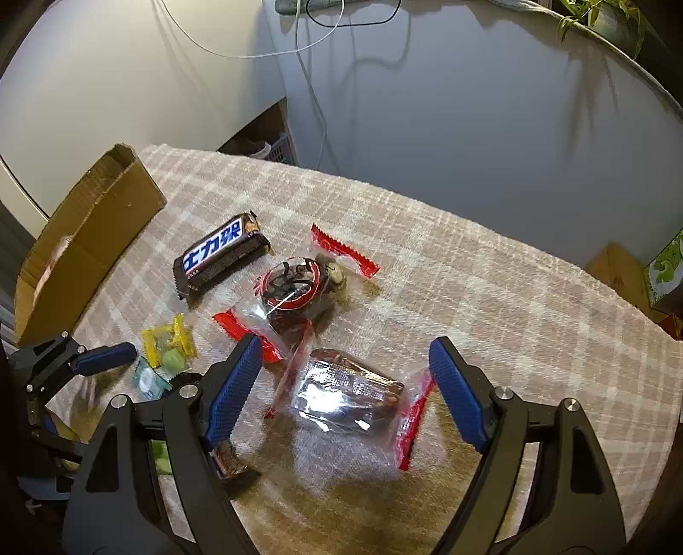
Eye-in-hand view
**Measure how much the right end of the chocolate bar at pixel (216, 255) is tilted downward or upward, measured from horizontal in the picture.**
Up by 38 degrees.

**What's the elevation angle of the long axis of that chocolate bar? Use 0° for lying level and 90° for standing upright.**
4 degrees.

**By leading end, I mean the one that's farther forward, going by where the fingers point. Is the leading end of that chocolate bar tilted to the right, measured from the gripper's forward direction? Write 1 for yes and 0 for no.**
1

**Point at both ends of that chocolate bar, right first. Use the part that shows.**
(259, 222) and (174, 289)

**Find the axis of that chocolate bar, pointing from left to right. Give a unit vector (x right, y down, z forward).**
[0.80, -0.58, 0.13]

